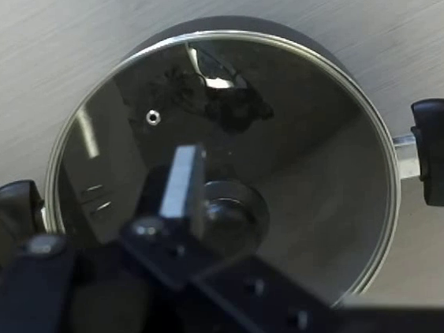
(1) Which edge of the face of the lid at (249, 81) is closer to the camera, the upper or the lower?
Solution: the upper edge
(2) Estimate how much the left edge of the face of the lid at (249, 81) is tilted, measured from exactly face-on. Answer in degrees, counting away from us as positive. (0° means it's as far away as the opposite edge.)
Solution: -5
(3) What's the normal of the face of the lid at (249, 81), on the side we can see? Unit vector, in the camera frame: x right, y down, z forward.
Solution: x=0.04, y=0.56, z=-0.83
